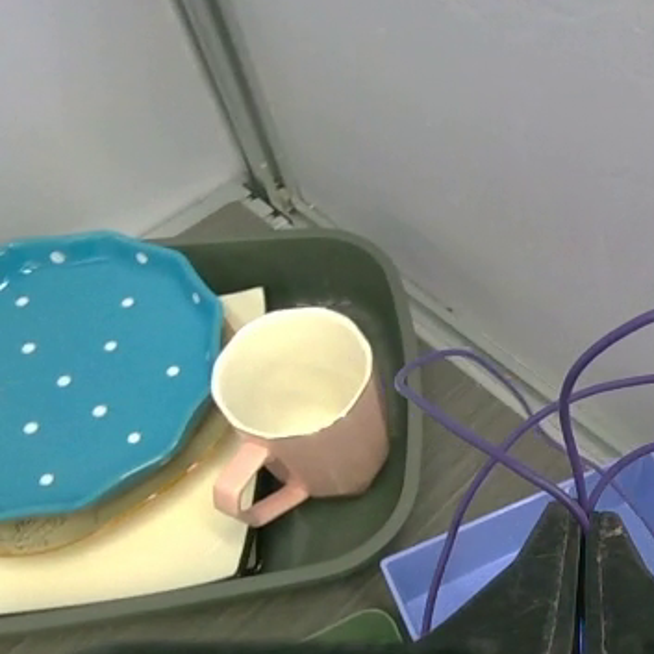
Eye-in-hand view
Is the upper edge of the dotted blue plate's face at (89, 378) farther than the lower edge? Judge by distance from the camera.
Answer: yes
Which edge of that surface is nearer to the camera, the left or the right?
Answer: right
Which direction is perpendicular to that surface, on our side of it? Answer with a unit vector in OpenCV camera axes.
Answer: x=-0.24, y=-0.56, z=-0.79
